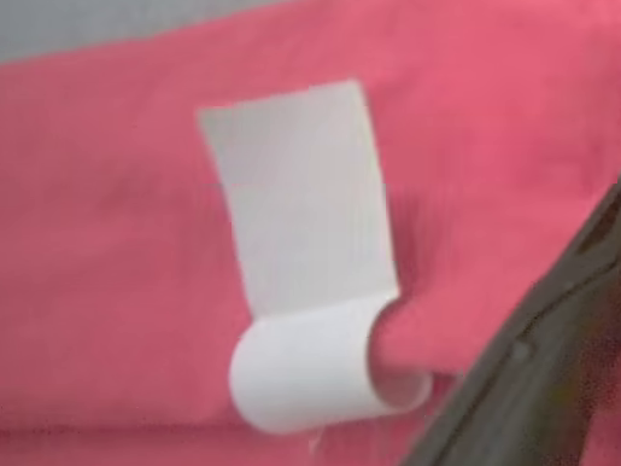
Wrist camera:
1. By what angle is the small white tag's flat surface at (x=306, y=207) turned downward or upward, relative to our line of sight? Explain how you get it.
Normal (right, down, forward): [-0.50, 0.20, -0.84]
Result: down by 11°
